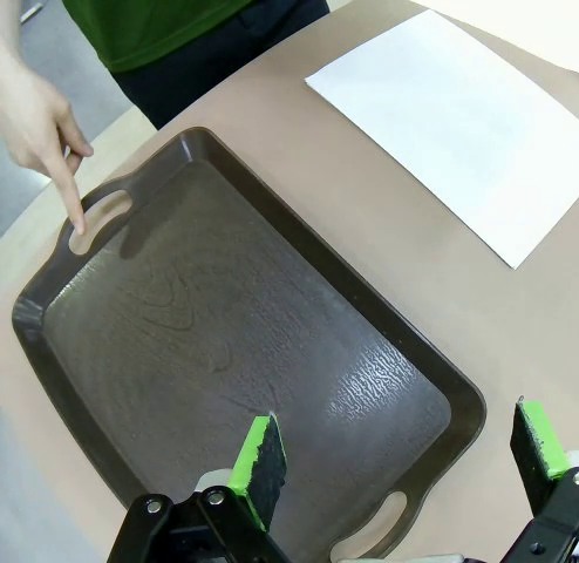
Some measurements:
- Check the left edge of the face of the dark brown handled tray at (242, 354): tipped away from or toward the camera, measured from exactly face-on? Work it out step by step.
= Normal (right, down, forward): [-0.13, -0.27, -0.95]
Result: Away.
